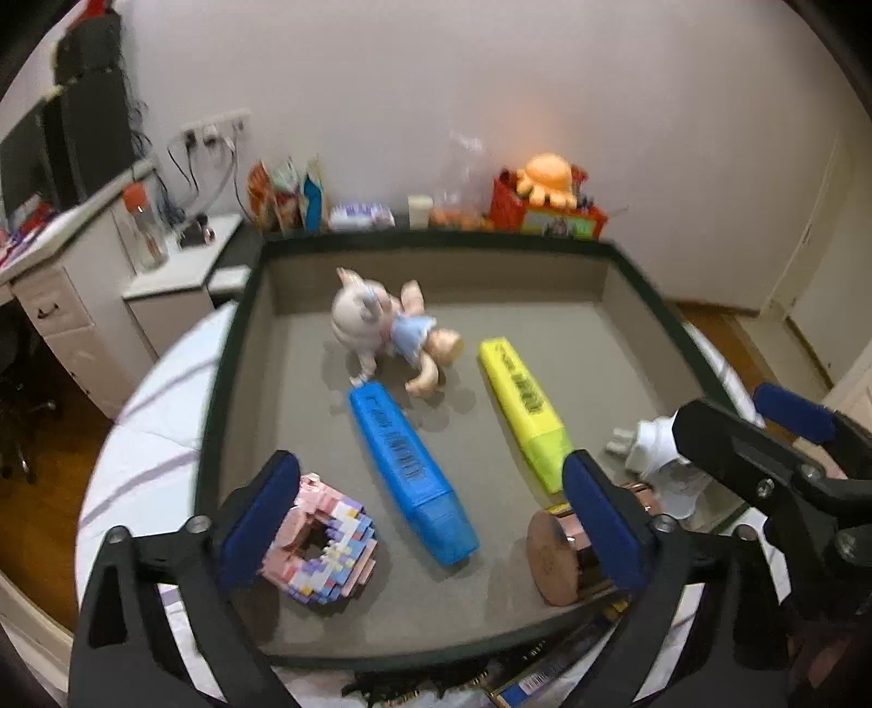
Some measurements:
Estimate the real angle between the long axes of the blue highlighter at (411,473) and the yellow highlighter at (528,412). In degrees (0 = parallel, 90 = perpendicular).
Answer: 16°
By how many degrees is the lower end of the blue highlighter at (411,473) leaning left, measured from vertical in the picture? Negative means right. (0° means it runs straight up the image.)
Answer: -30
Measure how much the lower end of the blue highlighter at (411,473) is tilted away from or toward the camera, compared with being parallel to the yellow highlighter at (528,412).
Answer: away by 2°
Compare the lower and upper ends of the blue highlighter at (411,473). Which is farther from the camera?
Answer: upper
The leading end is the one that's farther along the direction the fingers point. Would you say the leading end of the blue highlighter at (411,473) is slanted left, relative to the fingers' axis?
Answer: yes
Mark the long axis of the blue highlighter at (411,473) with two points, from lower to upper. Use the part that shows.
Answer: (463,558) and (362,384)
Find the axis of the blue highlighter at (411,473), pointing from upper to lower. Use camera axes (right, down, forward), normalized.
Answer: (0.50, 0.66, -0.57)
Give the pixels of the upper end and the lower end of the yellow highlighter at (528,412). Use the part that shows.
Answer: (491,337) and (562,489)
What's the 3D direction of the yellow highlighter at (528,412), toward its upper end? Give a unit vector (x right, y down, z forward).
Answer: (-0.25, -0.72, 0.64)
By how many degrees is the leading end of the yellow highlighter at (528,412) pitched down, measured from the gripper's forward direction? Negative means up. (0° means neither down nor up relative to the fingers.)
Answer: -33
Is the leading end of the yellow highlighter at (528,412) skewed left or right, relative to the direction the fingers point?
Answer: left
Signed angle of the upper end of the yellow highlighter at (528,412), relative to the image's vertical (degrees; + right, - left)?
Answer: -25
